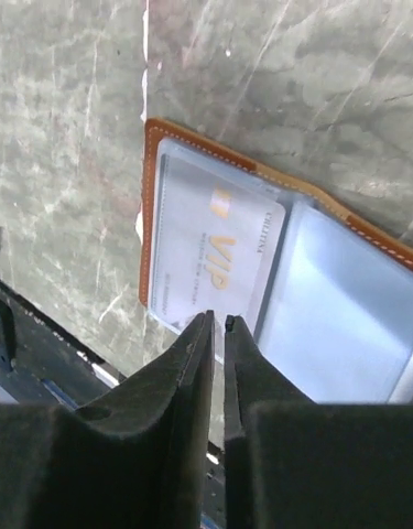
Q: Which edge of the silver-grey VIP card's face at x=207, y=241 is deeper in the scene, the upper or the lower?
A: the lower edge
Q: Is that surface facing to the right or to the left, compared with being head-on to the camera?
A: to the left
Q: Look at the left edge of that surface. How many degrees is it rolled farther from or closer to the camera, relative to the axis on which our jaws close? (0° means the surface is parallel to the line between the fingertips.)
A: 35 degrees farther from the camera
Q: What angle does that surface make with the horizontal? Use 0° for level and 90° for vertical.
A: 2 degrees
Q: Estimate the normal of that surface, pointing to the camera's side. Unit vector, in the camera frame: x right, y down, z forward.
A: [-0.63, 0.37, -0.68]
